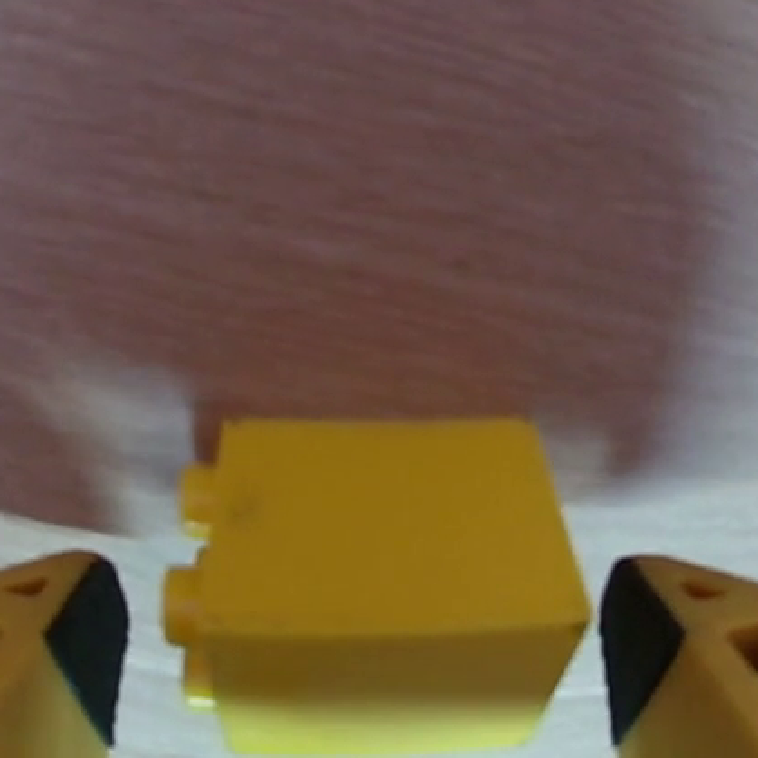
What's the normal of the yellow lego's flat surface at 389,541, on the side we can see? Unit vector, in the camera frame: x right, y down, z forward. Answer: (0.05, -0.79, -0.62)
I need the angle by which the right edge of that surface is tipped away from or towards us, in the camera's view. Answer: away by 5 deg
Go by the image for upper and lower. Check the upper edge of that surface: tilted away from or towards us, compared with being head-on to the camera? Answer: away
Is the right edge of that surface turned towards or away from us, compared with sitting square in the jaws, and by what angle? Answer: away by 2 deg
